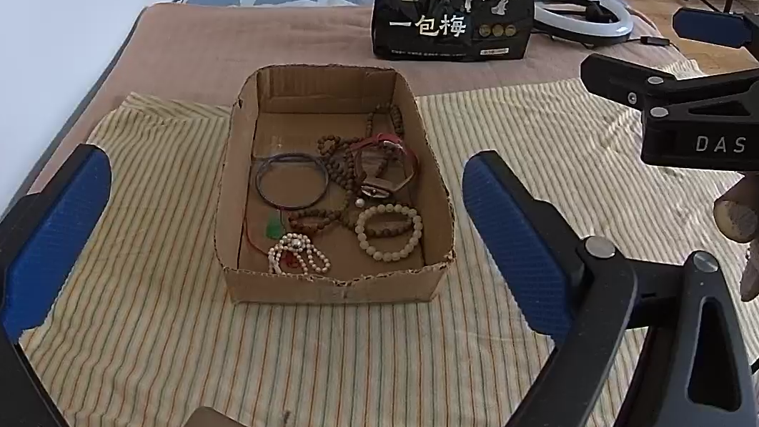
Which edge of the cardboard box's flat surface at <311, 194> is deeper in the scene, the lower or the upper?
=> upper
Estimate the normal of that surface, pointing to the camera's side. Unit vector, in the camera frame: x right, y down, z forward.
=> x=0.10, y=-0.62, z=-0.78
